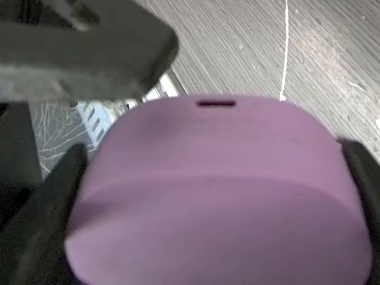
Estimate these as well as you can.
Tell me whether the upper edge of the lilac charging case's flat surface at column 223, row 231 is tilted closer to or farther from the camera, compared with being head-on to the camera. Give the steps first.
Normal (right, down, forward): (-0.06, 0.64, -0.76)
Result: Closer to the camera
